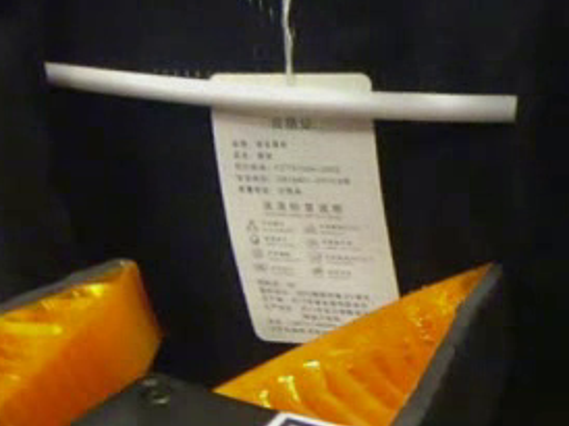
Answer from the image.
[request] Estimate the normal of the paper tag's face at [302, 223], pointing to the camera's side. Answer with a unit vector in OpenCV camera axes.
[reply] [-0.33, 0.31, -0.89]
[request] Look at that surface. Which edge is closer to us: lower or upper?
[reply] The upper edge.
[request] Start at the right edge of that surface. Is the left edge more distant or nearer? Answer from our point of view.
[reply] More distant.
